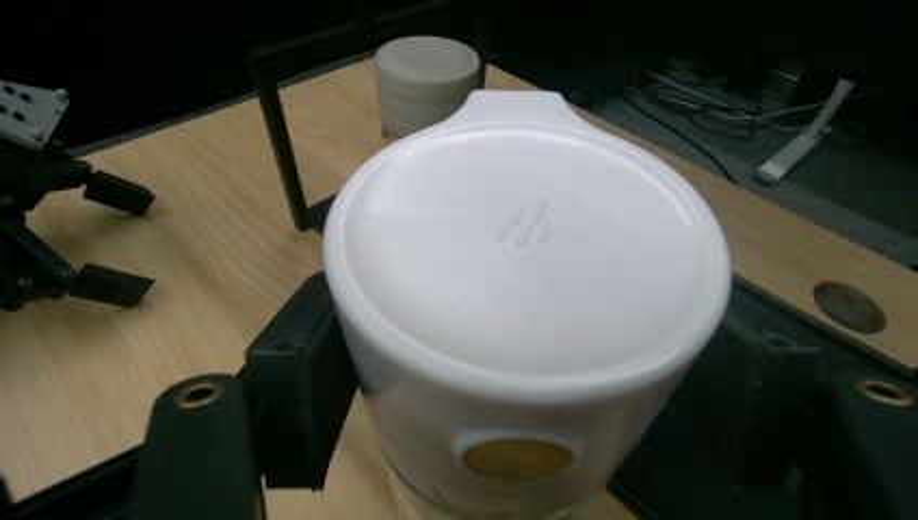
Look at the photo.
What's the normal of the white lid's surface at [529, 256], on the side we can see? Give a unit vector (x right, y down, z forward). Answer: [-0.01, -0.63, -0.78]
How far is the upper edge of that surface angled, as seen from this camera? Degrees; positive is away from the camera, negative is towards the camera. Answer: 40
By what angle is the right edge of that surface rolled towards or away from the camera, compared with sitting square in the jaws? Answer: towards by 1 deg
